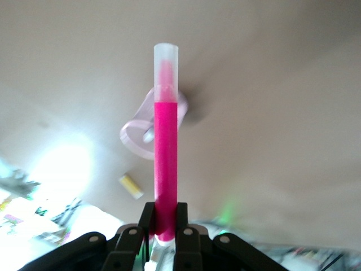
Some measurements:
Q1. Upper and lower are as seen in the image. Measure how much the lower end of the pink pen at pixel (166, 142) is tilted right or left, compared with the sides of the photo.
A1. 0 deg

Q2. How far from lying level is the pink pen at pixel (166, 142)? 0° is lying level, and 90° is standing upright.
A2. 42 deg

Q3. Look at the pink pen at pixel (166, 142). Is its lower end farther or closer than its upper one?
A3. farther

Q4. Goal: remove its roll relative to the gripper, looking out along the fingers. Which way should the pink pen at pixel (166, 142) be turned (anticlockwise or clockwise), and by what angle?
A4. turn it 1 deg anticlockwise

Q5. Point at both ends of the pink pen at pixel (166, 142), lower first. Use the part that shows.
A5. (166, 244) and (165, 43)

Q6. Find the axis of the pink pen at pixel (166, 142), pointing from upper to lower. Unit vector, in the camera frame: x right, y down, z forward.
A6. x=-0.01, y=0.99, z=0.11

